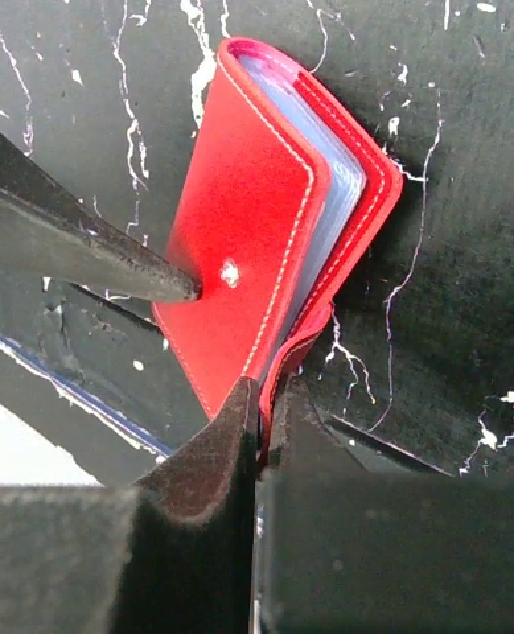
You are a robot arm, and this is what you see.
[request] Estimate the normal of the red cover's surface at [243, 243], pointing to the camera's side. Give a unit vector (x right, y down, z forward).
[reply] [-0.85, 0.13, -0.50]
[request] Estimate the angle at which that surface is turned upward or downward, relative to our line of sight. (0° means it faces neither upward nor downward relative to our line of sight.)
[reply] 8 degrees down.
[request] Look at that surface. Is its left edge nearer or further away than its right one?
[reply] Further away.
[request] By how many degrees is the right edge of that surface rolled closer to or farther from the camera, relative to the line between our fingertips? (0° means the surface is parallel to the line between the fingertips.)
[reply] 55 degrees closer.
